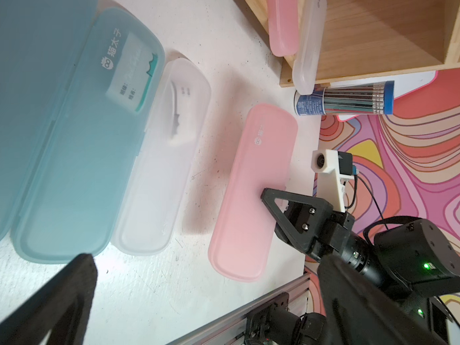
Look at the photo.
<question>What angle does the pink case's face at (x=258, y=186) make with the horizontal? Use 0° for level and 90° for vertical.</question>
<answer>36°.</answer>
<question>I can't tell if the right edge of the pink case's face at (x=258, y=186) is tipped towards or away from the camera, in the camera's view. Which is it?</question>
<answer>Away from the camera.</answer>
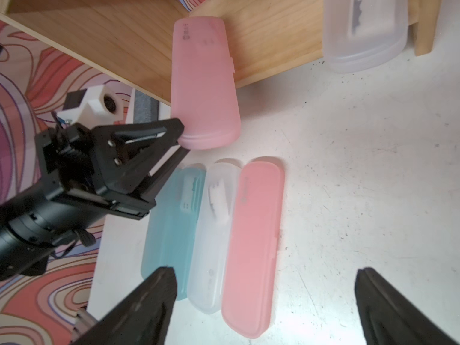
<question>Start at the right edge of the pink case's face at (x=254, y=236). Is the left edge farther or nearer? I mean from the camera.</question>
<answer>Farther.</answer>
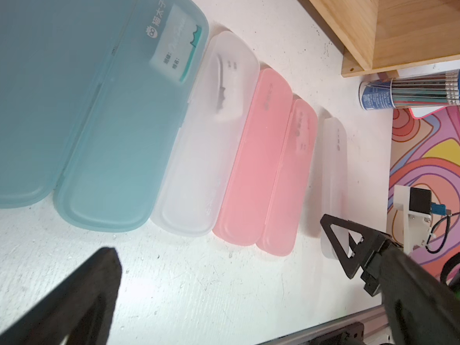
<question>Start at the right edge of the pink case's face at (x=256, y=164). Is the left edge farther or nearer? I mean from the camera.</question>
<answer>Nearer.</answer>
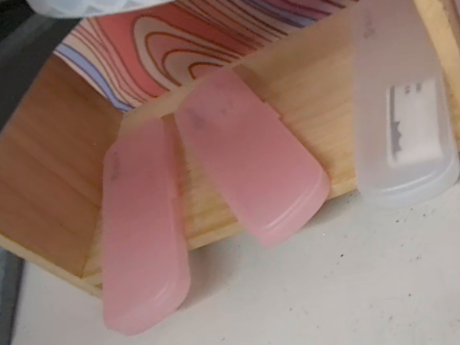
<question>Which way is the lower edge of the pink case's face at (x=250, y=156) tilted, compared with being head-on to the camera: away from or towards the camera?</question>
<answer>Towards the camera.</answer>
